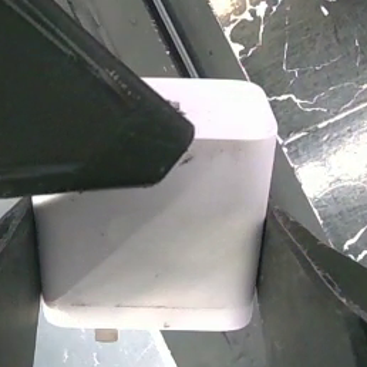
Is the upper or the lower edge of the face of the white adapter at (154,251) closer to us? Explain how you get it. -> Normal (right, down, forward): [0.04, 0.50, -0.86]
Result: upper
